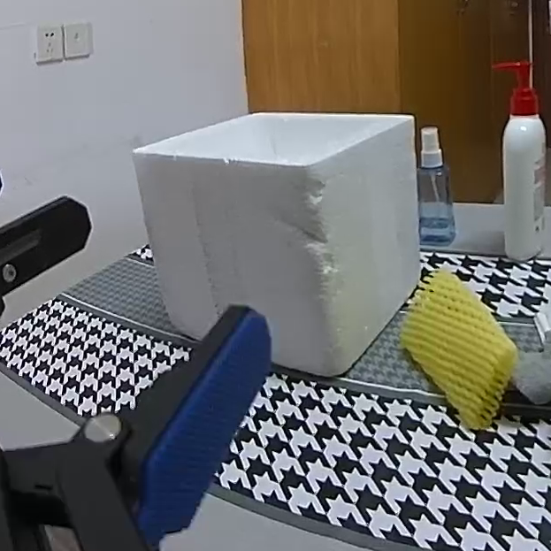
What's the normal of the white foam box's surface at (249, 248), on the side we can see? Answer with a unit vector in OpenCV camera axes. [-0.56, 0.42, -0.71]
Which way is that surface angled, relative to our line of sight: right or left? left
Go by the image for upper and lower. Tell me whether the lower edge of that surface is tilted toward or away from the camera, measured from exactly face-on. away
